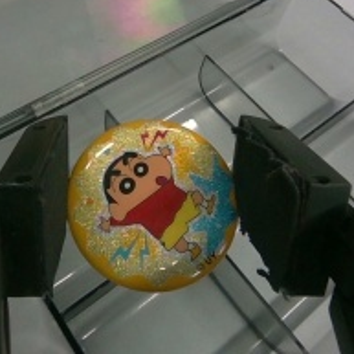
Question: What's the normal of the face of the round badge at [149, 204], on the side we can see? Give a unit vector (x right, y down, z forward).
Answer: [0.11, -0.27, -0.96]

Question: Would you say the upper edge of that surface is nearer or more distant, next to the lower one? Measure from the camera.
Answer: More distant.

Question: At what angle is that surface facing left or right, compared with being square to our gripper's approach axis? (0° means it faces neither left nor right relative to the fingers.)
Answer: 2 degrees left.

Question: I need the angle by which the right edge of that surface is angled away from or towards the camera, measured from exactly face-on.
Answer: 3 degrees away.

